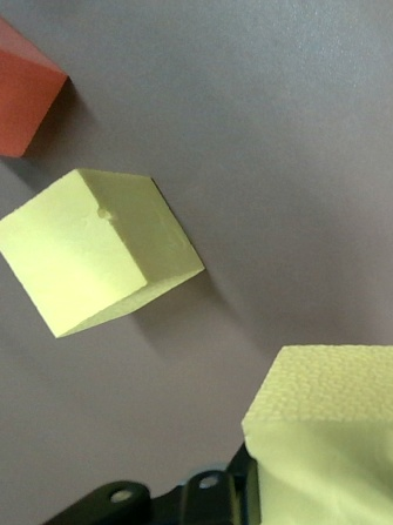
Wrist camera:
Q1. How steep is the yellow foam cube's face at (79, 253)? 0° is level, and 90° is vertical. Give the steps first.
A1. Normal (right, down, forward): [-0.45, 0.12, -0.88]
Up: [-0.47, 0.13, -0.87]
Result: 1 deg

